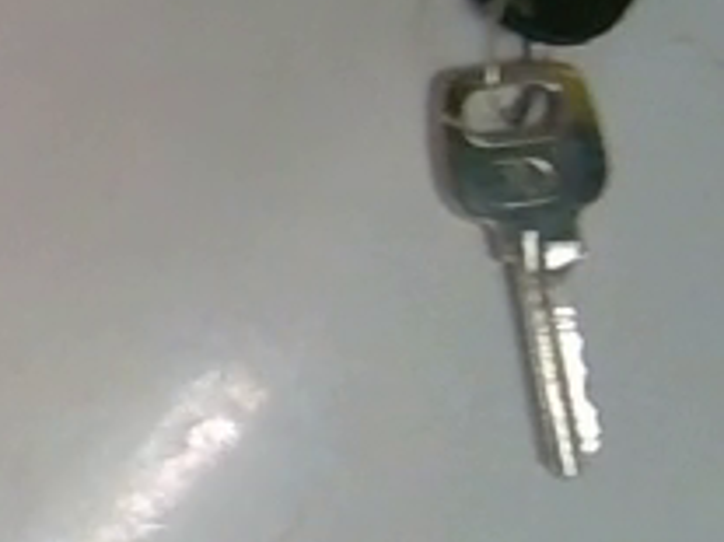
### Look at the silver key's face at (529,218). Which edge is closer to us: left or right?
left

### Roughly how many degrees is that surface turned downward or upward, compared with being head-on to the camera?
up by 4 degrees

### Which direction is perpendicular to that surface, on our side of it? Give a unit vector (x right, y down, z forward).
[0.64, -0.01, -0.77]

